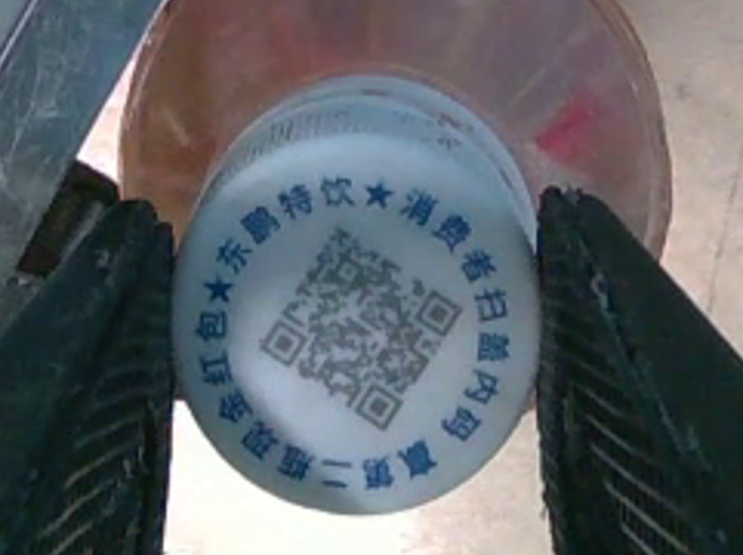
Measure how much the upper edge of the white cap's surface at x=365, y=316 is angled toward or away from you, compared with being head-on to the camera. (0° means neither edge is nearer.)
Toward by 22 degrees.
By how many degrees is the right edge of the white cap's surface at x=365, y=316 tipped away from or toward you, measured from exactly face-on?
Away by 1 degree.
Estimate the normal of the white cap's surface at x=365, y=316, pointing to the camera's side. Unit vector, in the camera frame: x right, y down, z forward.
(0.03, 0.34, -0.94)
